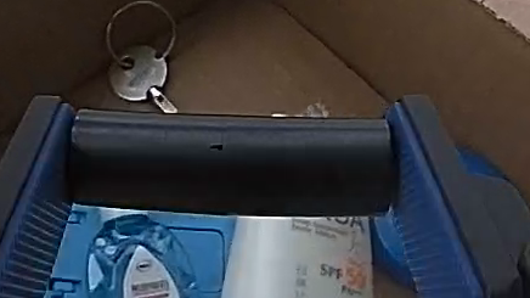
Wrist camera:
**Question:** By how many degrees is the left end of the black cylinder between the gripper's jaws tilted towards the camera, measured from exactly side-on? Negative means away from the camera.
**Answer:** -3

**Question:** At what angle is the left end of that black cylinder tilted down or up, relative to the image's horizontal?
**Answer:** 0°

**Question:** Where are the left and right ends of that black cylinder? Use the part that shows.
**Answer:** (x=62, y=165) and (x=399, y=165)

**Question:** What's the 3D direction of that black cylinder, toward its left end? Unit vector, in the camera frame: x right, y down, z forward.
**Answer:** [-1.00, 0.01, 0.00]

